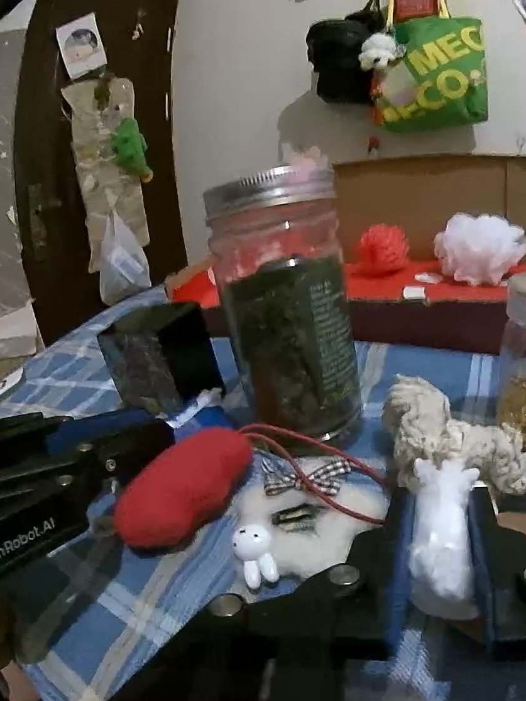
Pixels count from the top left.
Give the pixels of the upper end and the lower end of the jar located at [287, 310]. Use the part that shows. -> [265, 170] and [321, 449]
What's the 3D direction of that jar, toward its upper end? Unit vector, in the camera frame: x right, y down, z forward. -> [-0.25, -0.91, -0.34]
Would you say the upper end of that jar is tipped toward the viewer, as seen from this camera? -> yes
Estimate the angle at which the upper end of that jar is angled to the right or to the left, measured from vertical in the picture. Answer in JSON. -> {"direction": "left", "degrees": 11}
